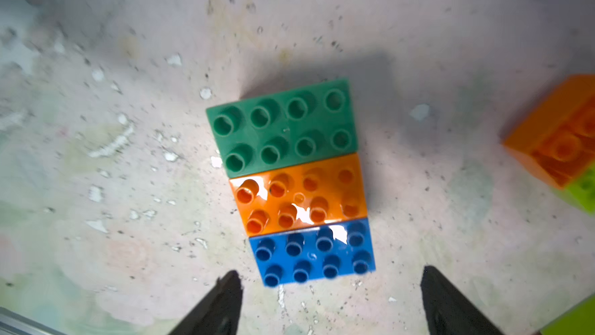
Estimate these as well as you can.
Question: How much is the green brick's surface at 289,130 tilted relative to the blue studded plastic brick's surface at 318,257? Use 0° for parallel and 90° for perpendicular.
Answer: 1°

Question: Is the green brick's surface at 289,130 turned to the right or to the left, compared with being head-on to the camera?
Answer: to the left

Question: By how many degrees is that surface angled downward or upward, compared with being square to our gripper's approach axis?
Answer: upward by 10°

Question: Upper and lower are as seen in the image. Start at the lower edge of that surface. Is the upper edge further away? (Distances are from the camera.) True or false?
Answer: false

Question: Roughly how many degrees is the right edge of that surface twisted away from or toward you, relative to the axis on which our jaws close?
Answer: toward me by 2°

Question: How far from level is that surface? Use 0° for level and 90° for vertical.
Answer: 1°

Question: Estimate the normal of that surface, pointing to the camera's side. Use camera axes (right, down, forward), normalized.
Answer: [-0.15, 0.35, -0.92]

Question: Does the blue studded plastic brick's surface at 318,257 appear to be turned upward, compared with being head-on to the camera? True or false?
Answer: false

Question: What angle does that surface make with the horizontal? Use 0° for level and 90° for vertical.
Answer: 1°

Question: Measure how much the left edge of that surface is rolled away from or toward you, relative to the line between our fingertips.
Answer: away from me by 1°

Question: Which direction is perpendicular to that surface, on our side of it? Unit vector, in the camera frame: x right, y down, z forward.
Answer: [-0.14, 0.36, -0.92]

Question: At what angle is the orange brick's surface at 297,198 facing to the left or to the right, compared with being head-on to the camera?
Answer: to the left by 9°

